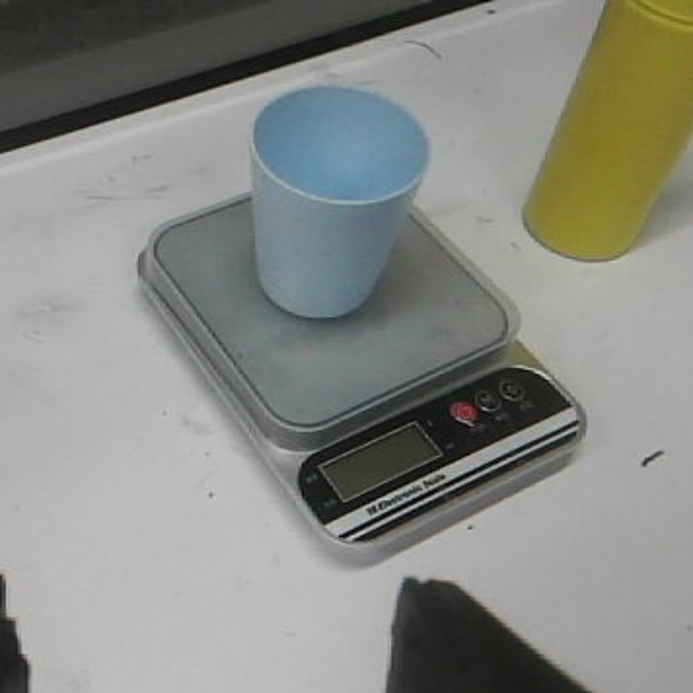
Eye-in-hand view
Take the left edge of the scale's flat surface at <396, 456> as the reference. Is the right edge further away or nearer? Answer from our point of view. Further away
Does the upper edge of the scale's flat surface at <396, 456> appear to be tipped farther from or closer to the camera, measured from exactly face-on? Farther from the camera
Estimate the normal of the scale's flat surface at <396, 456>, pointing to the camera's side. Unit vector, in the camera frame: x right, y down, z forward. (0.22, -0.58, -0.79)
